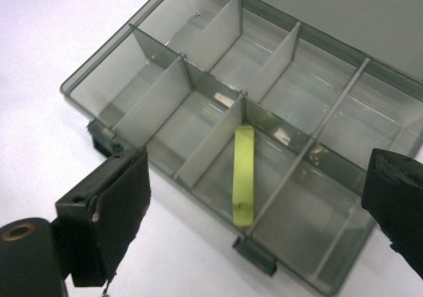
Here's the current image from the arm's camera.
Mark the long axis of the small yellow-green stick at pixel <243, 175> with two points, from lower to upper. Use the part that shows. <242, 225> and <244, 126>
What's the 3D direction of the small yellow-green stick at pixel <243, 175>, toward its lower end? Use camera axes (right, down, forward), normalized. (-0.06, 0.95, -0.31)
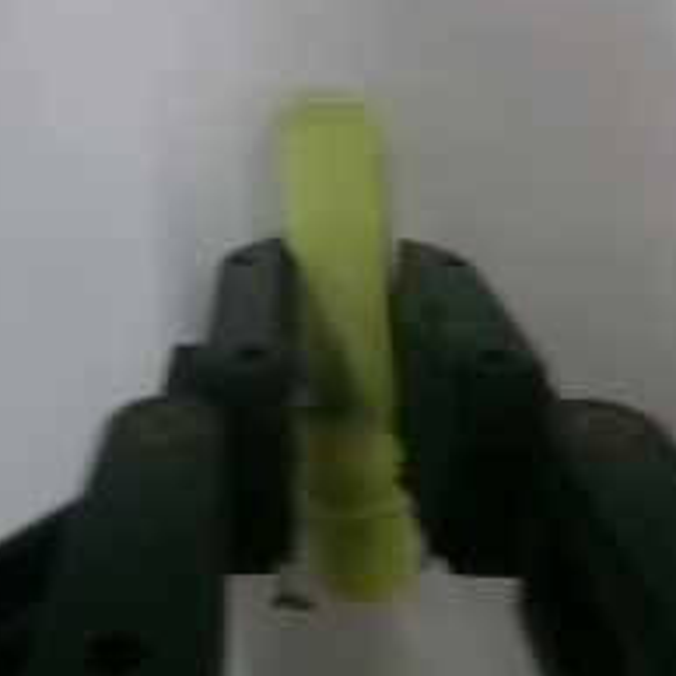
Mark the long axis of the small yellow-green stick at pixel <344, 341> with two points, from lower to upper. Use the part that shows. <364, 600> and <324, 97>
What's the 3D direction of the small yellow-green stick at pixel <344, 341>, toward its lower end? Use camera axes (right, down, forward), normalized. (0.07, 0.98, 0.17)
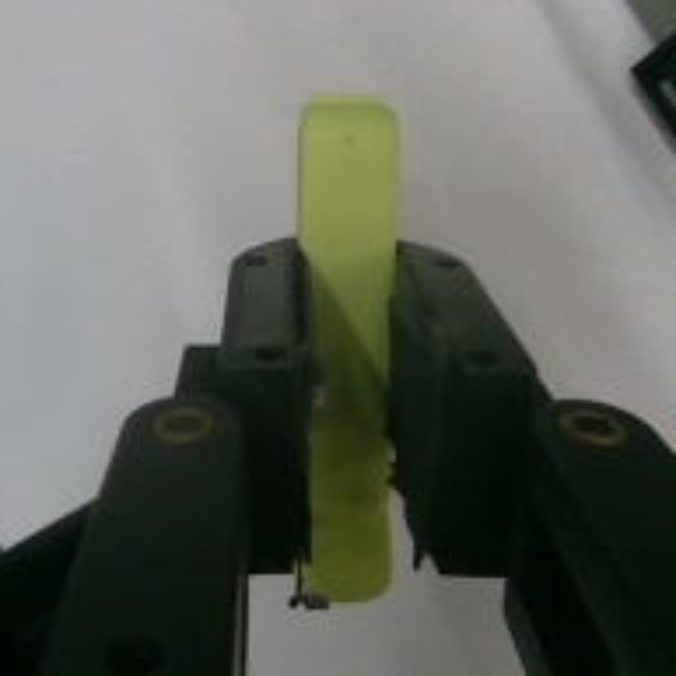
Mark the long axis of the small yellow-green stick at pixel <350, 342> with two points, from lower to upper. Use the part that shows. <350, 601> and <349, 98>
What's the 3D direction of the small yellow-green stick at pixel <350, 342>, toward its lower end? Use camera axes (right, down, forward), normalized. (0.00, 0.96, 0.27)
